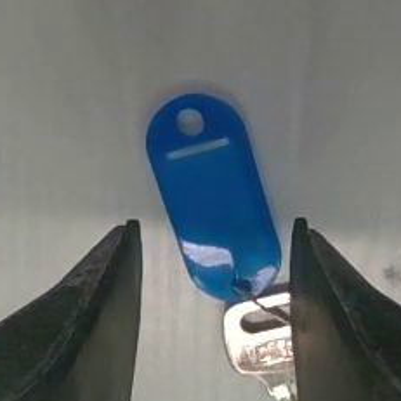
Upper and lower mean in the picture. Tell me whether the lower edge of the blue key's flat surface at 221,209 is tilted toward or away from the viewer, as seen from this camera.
Away from the viewer.
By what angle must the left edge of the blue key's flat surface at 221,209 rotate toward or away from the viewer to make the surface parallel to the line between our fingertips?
Turn it toward the viewer by 3 deg.
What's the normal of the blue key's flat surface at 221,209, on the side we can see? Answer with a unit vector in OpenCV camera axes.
[-0.08, 0.32, -0.94]
